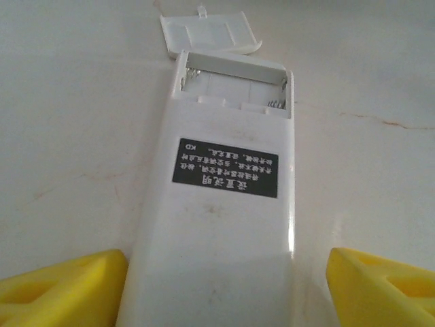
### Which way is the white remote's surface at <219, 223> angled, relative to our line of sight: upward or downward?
upward

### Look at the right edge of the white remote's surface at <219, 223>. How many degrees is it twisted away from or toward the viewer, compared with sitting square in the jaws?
away from the viewer by 8°

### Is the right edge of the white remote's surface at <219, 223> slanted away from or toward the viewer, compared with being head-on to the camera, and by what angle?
away from the viewer by 8°

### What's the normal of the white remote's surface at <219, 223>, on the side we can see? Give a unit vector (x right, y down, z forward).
[0.12, -0.35, -0.93]

